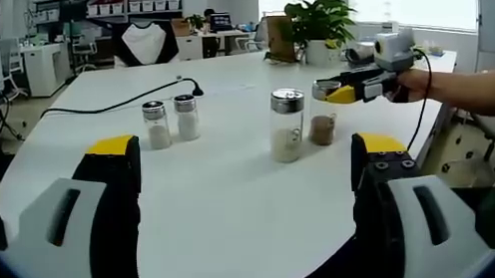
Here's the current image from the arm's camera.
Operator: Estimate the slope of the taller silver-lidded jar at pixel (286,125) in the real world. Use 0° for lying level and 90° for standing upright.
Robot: 87 degrees
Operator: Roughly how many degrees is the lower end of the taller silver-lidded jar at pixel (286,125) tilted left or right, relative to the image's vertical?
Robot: 4 degrees left
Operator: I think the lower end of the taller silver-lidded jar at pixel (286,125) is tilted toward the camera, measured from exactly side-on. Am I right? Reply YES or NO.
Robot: NO
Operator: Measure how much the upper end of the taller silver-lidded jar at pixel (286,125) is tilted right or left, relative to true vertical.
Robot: 1 degree right
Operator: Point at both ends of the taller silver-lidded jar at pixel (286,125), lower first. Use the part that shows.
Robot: (283,162) and (288,88)
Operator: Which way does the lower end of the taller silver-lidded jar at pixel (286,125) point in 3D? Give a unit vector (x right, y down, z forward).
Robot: x=0.00, y=0.86, z=0.51
